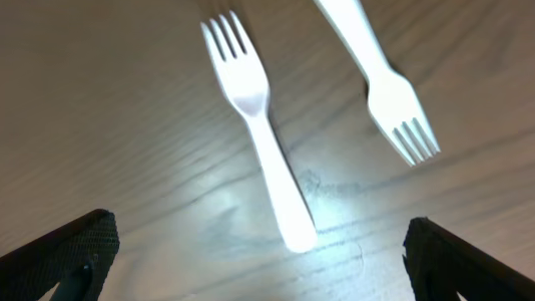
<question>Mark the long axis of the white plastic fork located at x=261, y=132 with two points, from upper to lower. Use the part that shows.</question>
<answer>x=218, y=15 and x=305, y=251</answer>
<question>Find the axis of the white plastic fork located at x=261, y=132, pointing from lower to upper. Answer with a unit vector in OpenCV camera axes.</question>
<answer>x=-0.31, y=-0.85, z=-0.43</answer>
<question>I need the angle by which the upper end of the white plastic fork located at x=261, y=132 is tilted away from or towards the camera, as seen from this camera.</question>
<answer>25 degrees towards the camera</answer>
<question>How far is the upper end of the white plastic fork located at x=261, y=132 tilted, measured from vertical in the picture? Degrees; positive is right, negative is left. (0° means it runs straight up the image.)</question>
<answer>-20</answer>
